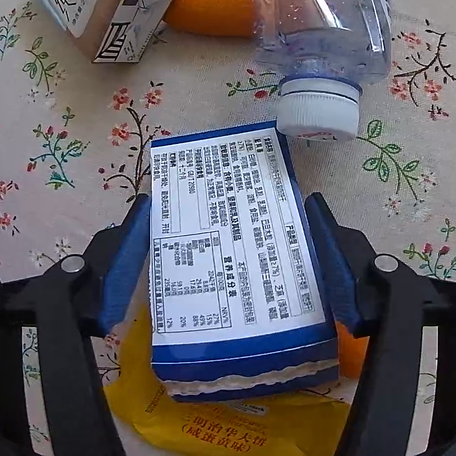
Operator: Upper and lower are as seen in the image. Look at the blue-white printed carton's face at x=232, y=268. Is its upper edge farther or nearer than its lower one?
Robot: Farther.
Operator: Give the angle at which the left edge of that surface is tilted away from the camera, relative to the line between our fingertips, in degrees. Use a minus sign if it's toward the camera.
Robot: 9
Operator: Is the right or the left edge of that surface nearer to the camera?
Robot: Right.
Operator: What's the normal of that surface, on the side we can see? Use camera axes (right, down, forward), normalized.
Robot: [-0.15, -0.42, -0.89]
